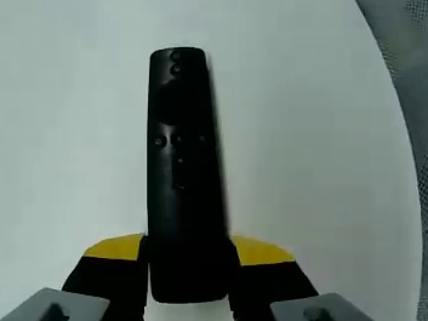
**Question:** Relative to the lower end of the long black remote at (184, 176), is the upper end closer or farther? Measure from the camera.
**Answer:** farther

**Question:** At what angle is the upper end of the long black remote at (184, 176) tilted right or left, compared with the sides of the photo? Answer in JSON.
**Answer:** {"direction": "left", "degrees": 4}

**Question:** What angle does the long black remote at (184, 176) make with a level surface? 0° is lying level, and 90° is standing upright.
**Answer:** 1°

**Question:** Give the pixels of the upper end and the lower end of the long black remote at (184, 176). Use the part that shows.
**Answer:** (177, 47) and (194, 302)

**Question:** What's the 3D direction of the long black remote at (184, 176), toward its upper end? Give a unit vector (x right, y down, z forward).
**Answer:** [-0.10, -0.95, 0.28]

